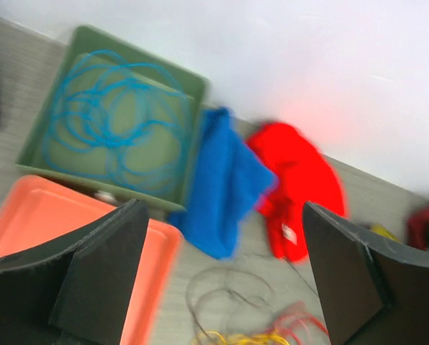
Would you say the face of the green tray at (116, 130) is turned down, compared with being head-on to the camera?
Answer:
No
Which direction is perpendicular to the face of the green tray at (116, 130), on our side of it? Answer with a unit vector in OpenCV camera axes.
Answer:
[0.41, -0.20, -0.89]
